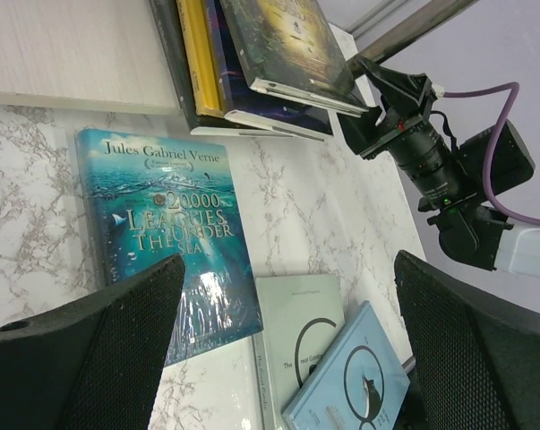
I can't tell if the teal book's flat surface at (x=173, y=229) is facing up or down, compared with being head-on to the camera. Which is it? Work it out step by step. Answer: Normal (right, down, forward): (0.66, -0.28, -0.70)
Result: up
